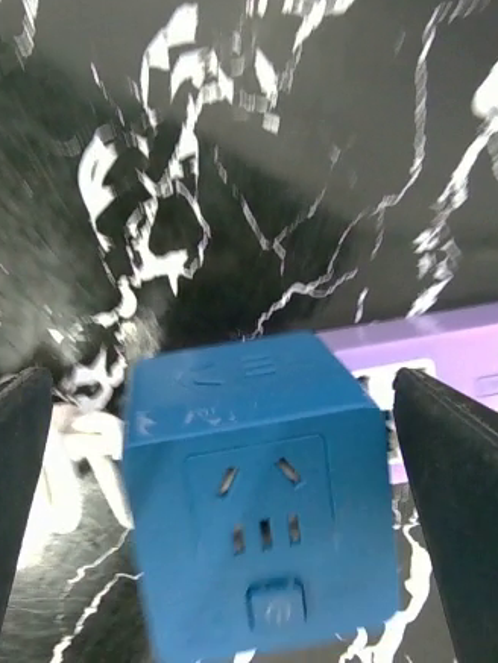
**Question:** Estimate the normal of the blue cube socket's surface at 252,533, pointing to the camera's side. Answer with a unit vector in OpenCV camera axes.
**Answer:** (0.10, 0.19, -0.98)

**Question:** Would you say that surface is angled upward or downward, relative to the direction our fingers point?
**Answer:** up

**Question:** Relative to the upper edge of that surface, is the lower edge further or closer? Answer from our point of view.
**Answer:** further

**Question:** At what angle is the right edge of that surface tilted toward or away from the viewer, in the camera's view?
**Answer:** away by 7°

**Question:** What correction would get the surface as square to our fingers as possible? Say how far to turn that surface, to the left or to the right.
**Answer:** turn it left by 5°

